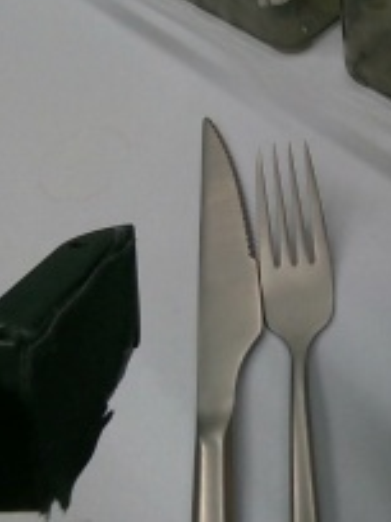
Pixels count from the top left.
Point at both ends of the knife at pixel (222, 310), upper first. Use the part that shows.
(228, 122) and (215, 521)

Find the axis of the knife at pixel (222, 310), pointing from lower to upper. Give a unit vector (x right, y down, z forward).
(0.05, -0.88, 0.47)

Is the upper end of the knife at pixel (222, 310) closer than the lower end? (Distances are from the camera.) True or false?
false

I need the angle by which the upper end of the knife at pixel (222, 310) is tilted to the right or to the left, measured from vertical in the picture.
2 degrees right

